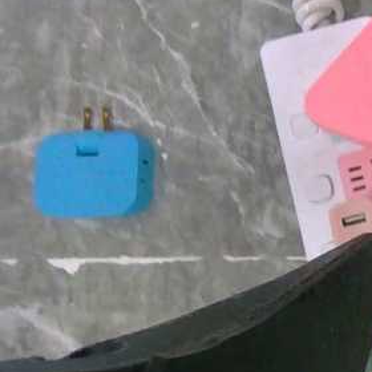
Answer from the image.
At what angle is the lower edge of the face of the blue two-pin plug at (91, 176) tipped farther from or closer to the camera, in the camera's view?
10° closer
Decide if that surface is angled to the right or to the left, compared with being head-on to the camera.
left
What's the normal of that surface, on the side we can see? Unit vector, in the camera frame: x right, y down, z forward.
[-0.49, -0.13, -0.86]
